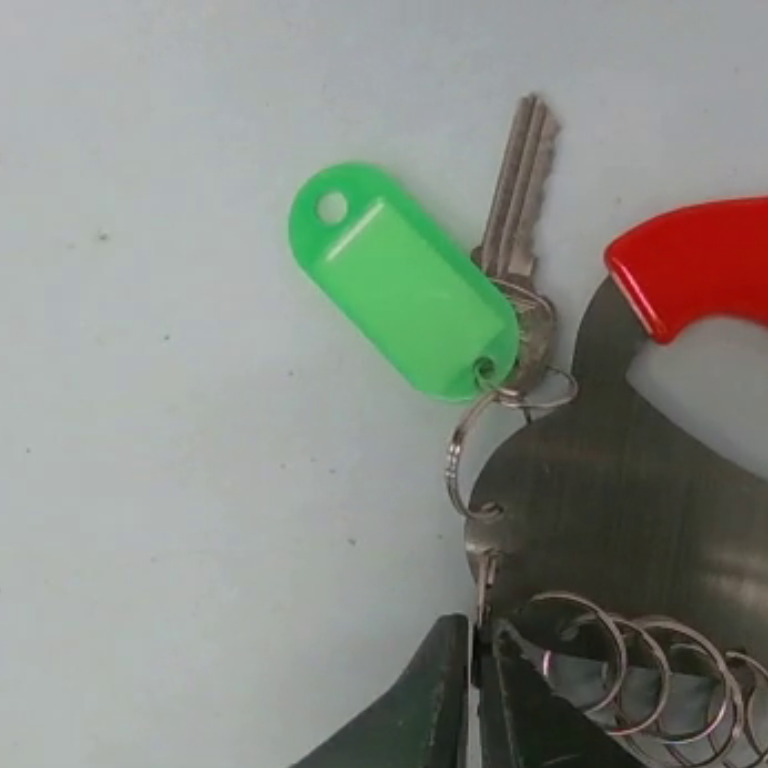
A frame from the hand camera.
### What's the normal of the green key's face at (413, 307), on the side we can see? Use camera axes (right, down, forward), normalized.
[-0.17, -0.11, -0.98]

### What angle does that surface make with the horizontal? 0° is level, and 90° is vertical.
3 deg.

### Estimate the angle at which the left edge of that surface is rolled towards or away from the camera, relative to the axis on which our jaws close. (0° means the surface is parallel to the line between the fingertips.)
Away from the camera by 3 deg.

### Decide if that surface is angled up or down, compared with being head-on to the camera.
Up.

